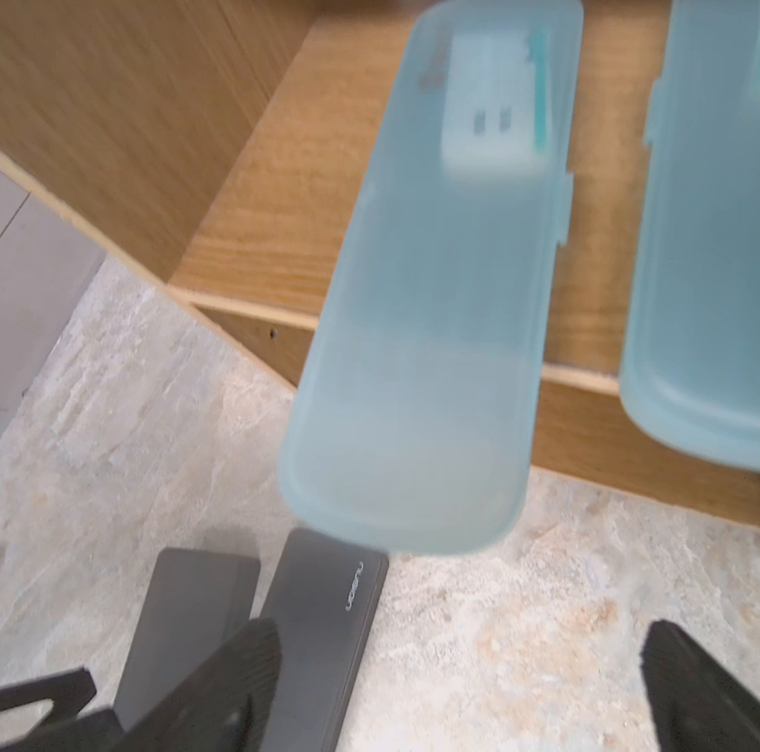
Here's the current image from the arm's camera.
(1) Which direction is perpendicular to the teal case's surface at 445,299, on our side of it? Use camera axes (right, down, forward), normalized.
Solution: [-0.33, -0.36, -0.87]
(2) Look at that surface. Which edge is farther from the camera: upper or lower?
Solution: upper
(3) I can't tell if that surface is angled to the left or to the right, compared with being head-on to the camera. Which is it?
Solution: left
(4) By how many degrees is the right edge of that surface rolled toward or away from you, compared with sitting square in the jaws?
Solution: toward by 9°
